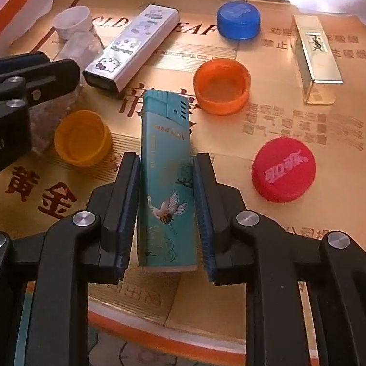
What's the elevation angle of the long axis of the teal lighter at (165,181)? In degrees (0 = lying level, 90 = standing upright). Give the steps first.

Ends: lower (164,271); upper (166,90)
Axis, upper to lower (right, down, forward): [0.01, 0.96, -0.27]
Up: [-0.11, -0.29, -0.95]
Result: 1°

